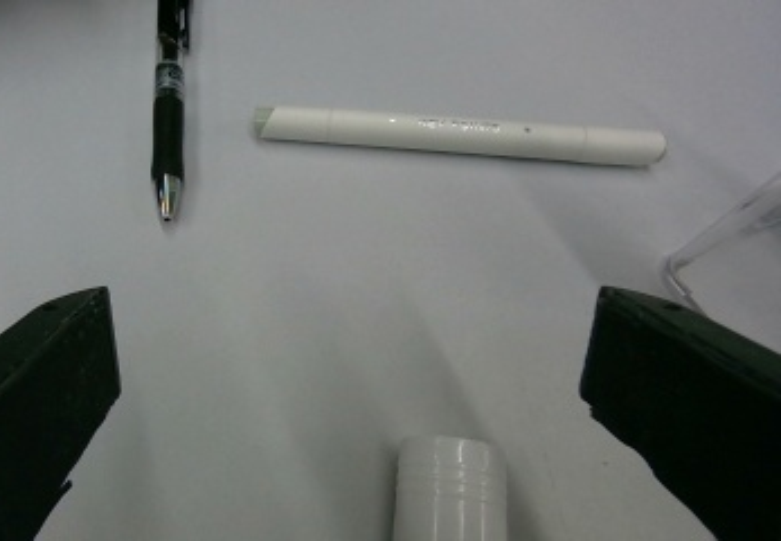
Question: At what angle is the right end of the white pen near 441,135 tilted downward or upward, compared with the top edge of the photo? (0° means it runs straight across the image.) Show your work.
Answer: Ends: right 664,152; left 255,121
Result: 4 degrees down

